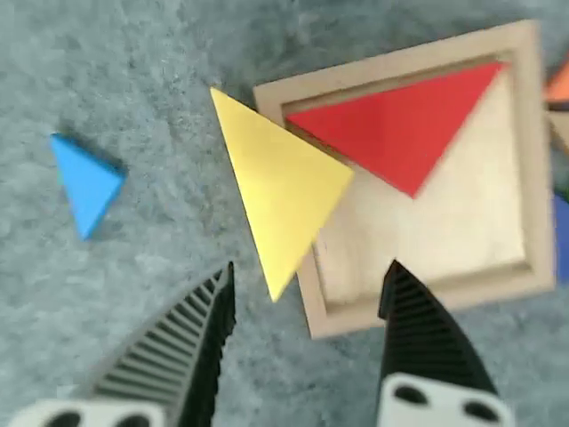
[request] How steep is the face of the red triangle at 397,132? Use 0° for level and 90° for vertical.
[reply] 1 deg
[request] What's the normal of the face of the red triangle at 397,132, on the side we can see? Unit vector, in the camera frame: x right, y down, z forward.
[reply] [-0.01, 0.24, -0.97]
